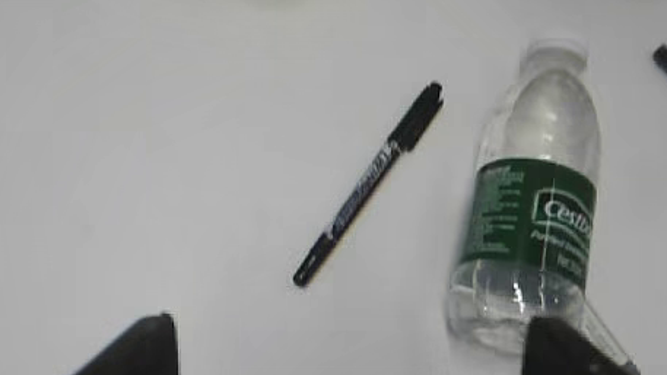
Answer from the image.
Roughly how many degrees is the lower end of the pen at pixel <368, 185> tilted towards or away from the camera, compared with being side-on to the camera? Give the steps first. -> Ends: lower <296, 284>; upper <440, 85>
Axis, upper to lower (right, down, forward): [-0.56, 0.74, -0.36]
Result: 24° towards
